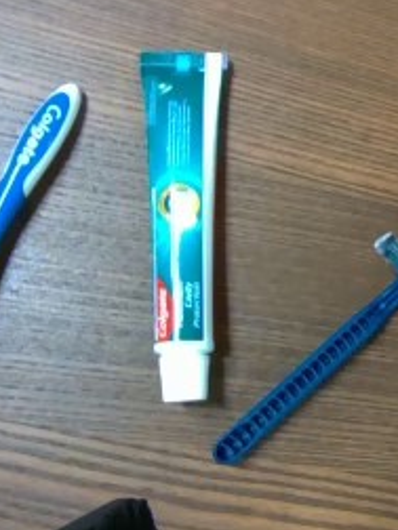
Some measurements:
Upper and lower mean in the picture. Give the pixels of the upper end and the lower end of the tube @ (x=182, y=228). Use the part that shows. (x=181, y=48) and (x=185, y=401)
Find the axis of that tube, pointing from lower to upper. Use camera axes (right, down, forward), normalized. [-0.01, -0.97, 0.24]
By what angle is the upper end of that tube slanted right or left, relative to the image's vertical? left by 1°
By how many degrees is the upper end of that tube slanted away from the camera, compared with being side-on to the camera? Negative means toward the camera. 18
